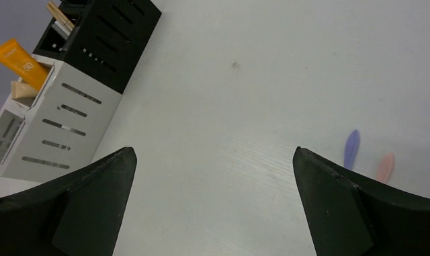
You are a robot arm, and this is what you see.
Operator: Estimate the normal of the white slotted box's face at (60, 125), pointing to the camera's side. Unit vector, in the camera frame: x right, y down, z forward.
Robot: [0.81, 0.28, -0.51]
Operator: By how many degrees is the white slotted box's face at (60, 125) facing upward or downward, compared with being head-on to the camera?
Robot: downward by 18 deg
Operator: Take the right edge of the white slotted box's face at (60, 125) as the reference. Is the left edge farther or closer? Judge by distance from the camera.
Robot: closer
